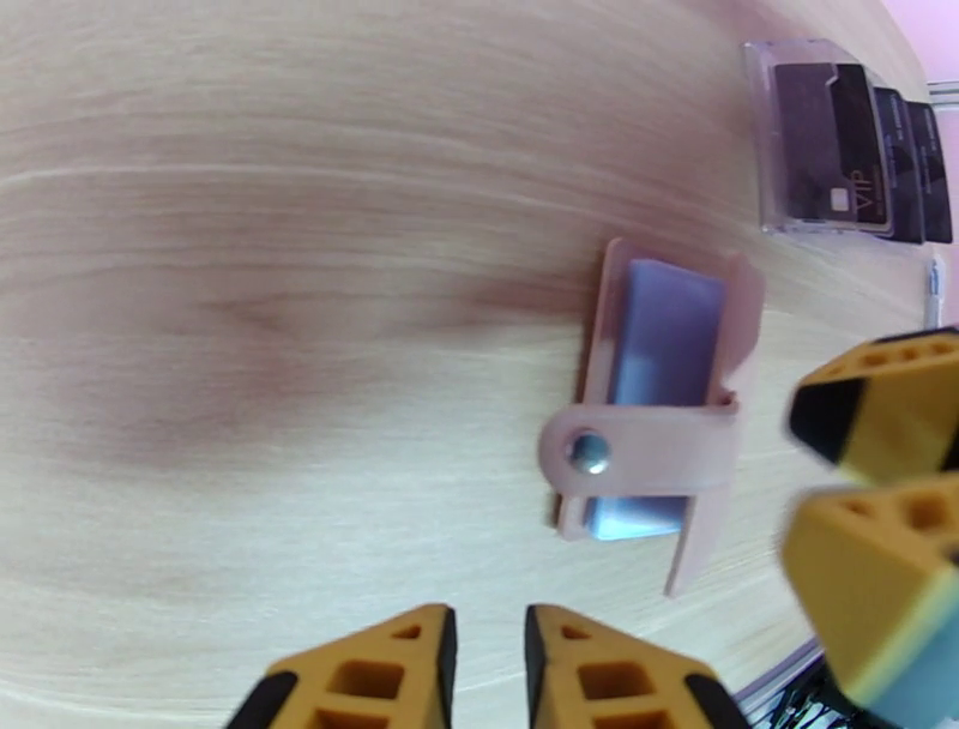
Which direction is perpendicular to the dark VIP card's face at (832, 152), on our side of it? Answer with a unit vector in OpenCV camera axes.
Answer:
(-0.68, 0.14, -0.72)
